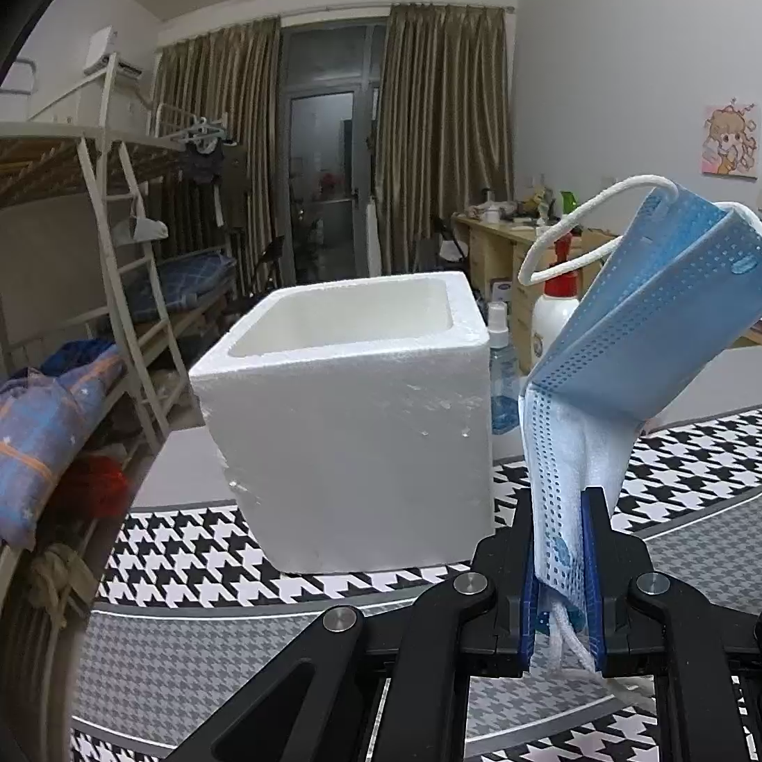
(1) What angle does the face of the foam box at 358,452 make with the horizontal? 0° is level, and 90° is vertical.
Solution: 90°.
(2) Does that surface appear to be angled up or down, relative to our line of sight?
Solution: Down.
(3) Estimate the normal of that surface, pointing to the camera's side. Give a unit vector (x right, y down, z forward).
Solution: (-0.08, 0.44, -0.90)
